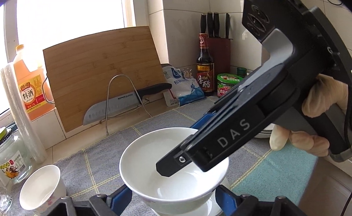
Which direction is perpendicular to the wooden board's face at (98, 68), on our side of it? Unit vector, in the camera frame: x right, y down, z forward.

[0.61, -0.05, -0.79]

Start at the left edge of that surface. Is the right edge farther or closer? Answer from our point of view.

farther

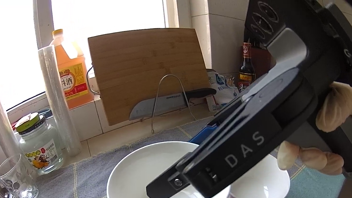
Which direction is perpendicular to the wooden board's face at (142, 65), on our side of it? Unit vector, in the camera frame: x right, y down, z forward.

[0.52, -0.09, -0.85]

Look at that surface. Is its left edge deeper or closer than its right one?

closer

